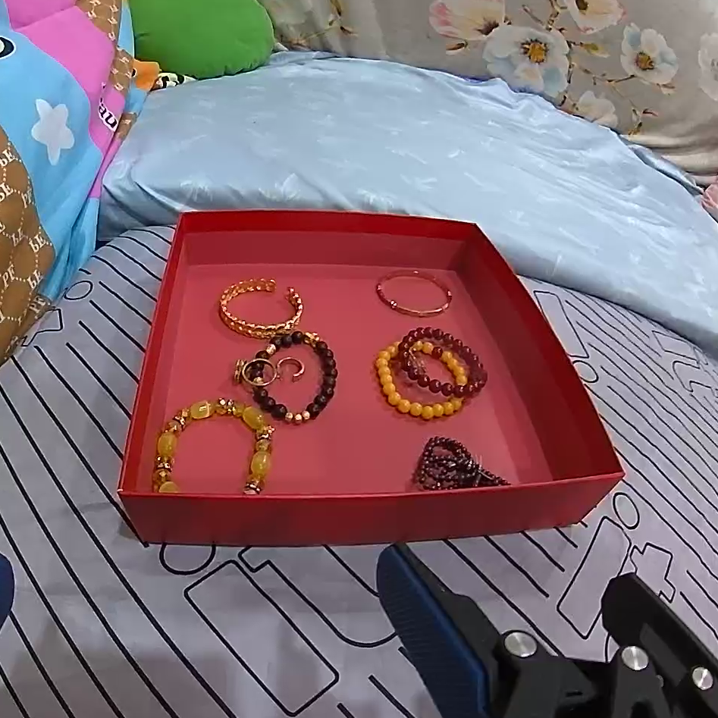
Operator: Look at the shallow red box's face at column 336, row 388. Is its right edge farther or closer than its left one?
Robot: farther
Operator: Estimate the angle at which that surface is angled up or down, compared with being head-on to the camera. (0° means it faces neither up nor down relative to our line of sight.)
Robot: up by 43 deg
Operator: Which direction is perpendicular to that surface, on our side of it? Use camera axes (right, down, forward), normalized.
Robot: x=0.16, y=-0.72, z=-0.67
